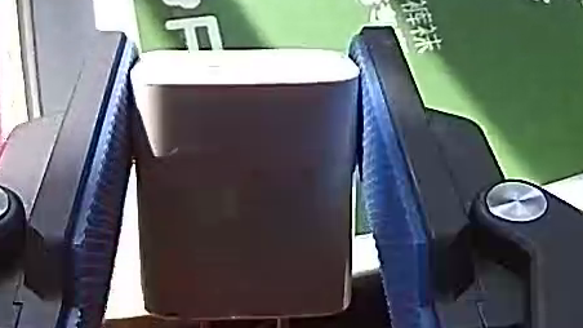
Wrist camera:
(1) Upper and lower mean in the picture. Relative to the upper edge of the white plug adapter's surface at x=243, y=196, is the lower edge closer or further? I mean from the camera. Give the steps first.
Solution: Normal (right, down, forward): [0.07, 0.38, -0.92]
Result: further
